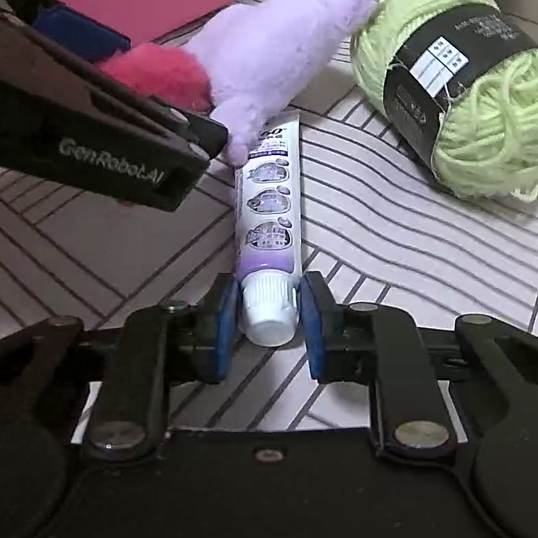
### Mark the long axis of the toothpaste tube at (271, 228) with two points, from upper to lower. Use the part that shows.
(274, 110) and (267, 346)

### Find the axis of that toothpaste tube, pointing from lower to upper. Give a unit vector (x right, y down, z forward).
x=0.02, y=-0.68, z=0.73

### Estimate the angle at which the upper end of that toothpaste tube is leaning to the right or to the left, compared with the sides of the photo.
right by 2°

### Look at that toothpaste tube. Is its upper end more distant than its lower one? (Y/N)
Y

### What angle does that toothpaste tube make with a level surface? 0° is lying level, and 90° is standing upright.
7°

